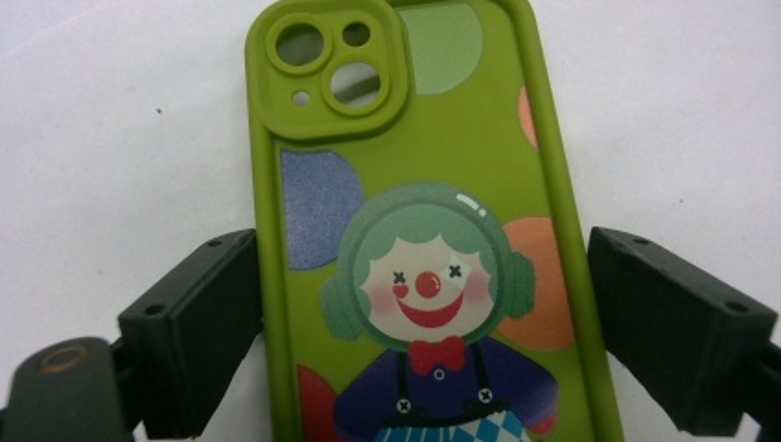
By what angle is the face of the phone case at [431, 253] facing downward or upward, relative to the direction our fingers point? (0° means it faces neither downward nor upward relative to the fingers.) 27° upward
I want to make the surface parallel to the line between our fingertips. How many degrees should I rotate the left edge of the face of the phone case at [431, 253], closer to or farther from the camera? Turn it 1° closer to the camera
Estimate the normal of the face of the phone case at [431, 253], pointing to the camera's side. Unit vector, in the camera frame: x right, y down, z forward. (-0.02, -0.16, -0.99)
